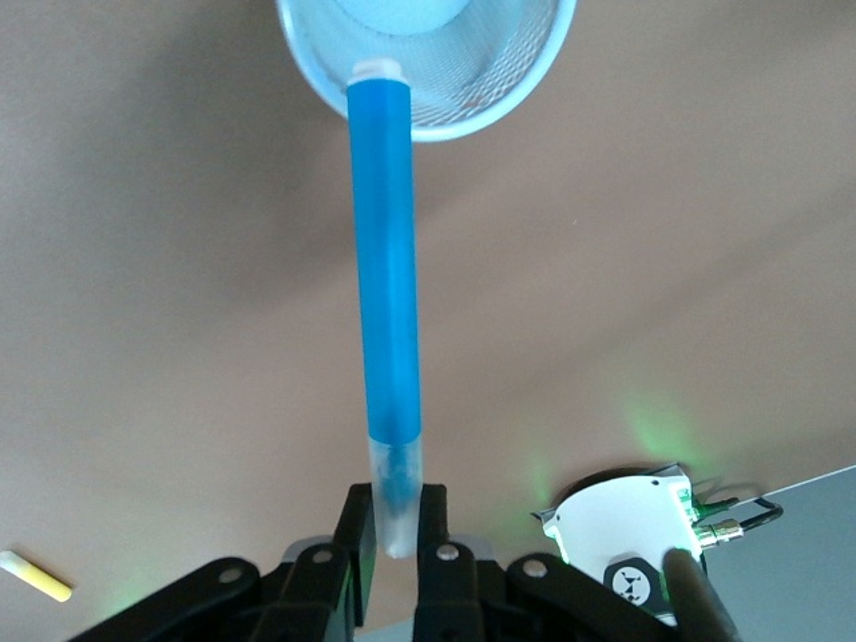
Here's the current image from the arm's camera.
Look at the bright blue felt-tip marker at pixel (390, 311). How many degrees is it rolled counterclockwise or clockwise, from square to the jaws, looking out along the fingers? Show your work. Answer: Ends: lower (402, 557); upper (378, 59)
Axis, upper to lower (right, down, forward): (0.02, 0.95, 0.31)
Fingers: (0.00, -0.11, 0.99)
Result: Counterclockwise by 1 deg.
